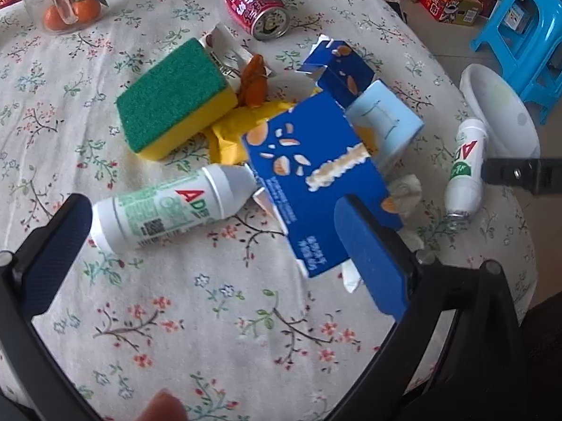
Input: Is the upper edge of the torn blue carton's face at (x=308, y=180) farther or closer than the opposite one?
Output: Farther.
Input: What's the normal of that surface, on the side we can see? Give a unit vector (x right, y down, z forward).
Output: x=-0.14, y=-0.09, z=-0.99
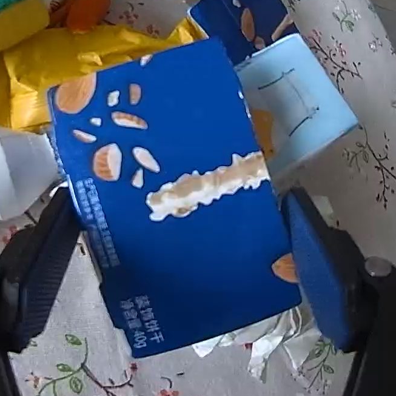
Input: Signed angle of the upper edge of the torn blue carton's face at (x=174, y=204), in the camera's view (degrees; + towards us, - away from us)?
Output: 4
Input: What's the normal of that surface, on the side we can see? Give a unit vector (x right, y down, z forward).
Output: x=0.08, y=0.05, z=-1.00
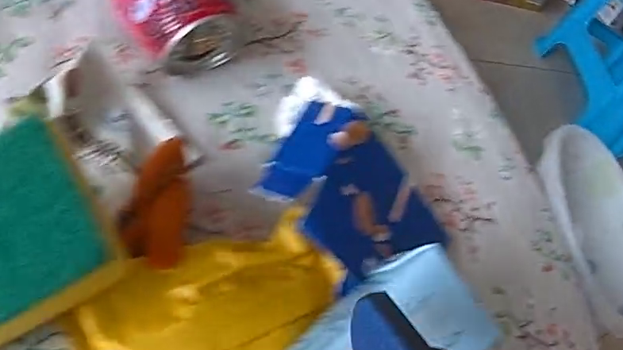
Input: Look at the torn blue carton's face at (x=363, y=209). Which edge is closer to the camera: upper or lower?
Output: The lower edge.
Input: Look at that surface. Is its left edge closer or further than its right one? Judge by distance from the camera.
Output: Closer.
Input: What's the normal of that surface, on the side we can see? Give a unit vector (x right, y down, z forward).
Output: x=0.68, y=-0.26, z=-0.69
